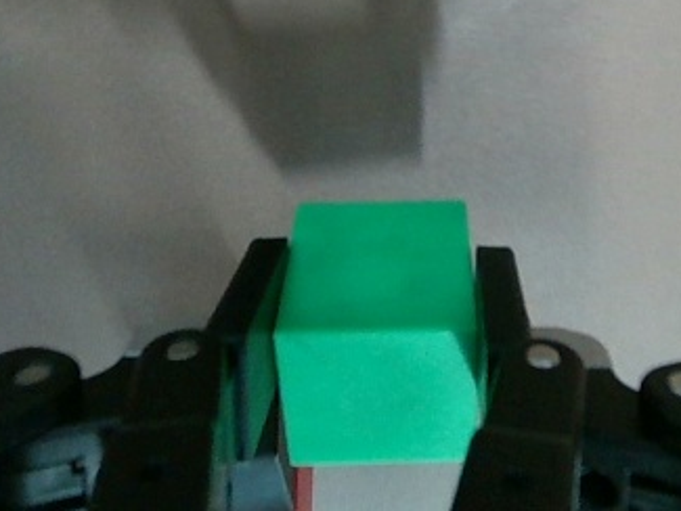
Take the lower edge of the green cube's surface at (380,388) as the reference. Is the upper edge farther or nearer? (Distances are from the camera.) nearer
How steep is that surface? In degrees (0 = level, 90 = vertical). 15 deg
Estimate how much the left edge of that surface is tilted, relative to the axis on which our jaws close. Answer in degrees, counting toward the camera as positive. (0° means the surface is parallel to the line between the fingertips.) 0
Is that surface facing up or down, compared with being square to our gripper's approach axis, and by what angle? 15 deg down
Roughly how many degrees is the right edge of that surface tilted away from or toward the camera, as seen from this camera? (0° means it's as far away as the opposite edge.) 3 deg toward
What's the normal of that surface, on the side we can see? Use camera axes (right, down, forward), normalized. [-0.09, 0.59, -0.80]
